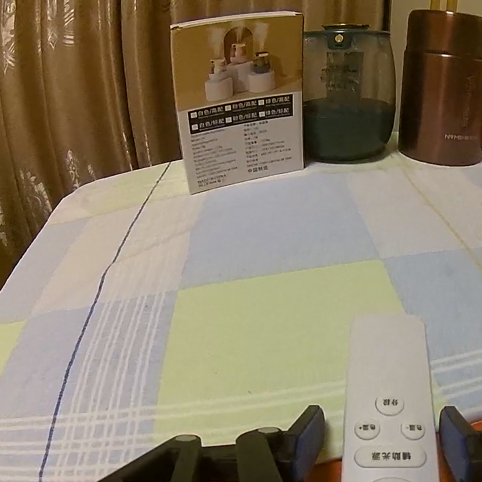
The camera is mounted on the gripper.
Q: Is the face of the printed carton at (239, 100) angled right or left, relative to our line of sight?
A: right
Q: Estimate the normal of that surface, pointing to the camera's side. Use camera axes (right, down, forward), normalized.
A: (0.20, 0.45, -0.87)
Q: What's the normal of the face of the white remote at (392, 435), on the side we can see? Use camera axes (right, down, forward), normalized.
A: (-0.20, -0.85, -0.48)
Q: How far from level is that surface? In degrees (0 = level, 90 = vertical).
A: 2 degrees
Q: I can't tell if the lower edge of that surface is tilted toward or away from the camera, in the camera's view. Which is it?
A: toward the camera
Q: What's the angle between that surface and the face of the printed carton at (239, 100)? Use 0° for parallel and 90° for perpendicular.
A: 90 degrees
